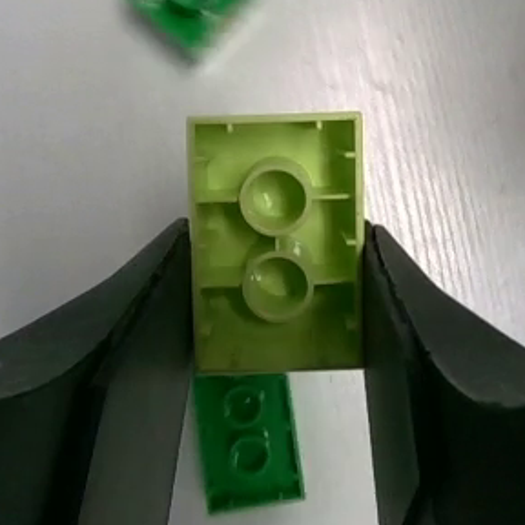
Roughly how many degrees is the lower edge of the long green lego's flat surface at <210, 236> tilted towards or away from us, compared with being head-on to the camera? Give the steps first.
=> Normal (right, down, forward): x=-0.01, y=0.04, z=-1.00
Result: 0 deg
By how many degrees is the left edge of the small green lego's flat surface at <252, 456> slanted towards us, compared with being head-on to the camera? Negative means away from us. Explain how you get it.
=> Normal (right, down, forward): x=-0.04, y=0.07, z=-1.00
Result: -3
